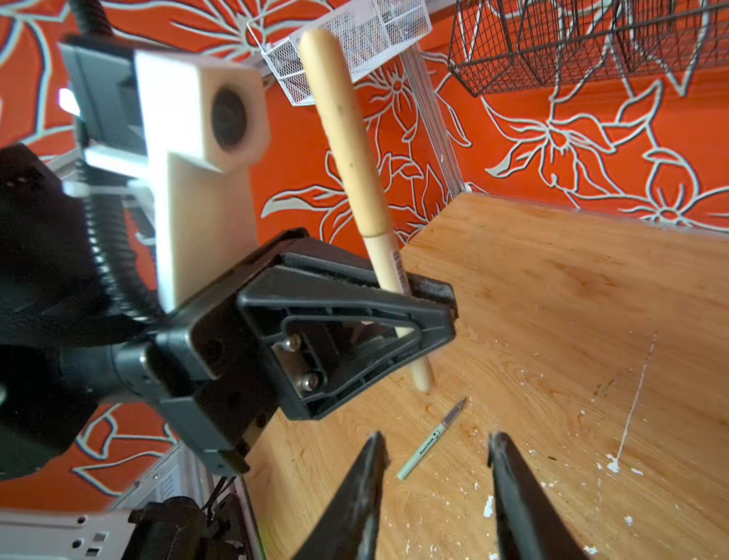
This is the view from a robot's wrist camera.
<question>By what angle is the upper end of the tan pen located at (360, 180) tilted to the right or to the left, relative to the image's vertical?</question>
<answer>17° left.</answer>
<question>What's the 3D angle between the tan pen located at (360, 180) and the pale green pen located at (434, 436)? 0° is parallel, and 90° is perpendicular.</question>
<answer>78°.</answer>
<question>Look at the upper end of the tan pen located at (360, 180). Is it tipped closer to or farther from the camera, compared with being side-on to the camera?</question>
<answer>Closer.</answer>
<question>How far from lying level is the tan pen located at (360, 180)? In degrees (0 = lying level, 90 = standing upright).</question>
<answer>76°.</answer>
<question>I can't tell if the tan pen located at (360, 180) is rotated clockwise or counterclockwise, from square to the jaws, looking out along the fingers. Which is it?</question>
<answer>CCW.</answer>
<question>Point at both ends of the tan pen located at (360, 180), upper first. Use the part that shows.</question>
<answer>(315, 29) and (396, 299)</answer>
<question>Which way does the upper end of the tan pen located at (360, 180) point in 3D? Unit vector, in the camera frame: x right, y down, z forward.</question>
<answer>[-0.30, -0.83, -0.46]</answer>
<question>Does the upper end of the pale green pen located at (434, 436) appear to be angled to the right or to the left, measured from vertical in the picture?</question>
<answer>Right.</answer>
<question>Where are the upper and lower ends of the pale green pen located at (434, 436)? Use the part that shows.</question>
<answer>(466, 398) and (399, 479)</answer>
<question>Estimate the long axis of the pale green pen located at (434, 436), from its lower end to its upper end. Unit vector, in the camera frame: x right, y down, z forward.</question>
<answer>[0.76, -0.63, 0.17]</answer>
